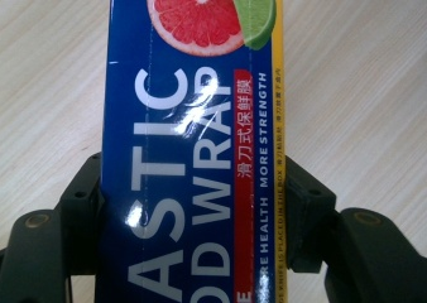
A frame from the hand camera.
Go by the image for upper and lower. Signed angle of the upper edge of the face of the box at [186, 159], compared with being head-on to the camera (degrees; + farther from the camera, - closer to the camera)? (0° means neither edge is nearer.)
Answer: 5
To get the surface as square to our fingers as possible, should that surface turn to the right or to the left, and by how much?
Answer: Turn it 2 degrees right
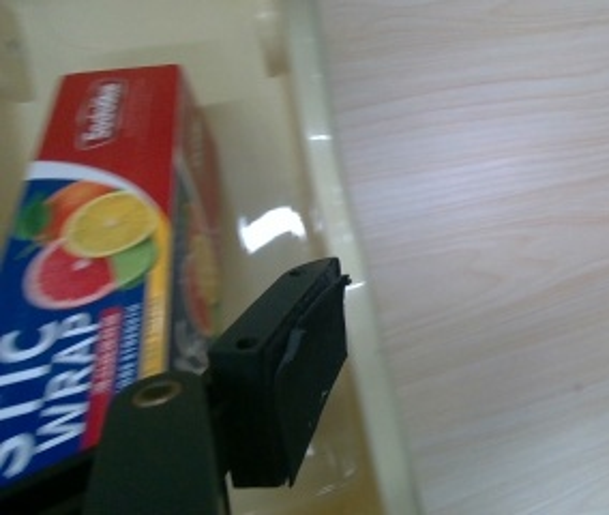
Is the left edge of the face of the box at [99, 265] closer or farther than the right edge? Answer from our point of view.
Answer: Farther
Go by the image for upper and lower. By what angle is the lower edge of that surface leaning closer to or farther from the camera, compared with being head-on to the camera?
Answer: 40 degrees closer
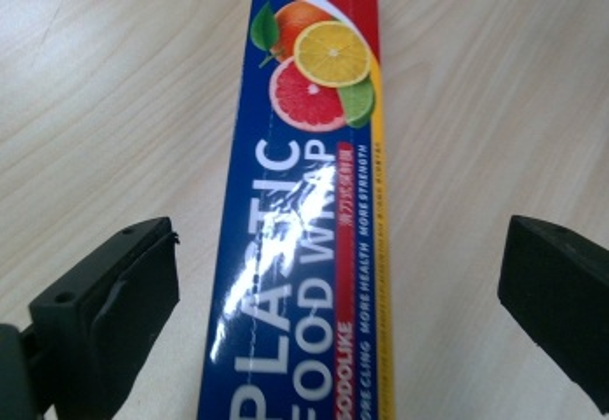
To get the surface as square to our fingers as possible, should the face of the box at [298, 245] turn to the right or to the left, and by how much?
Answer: Turn it 4 degrees left
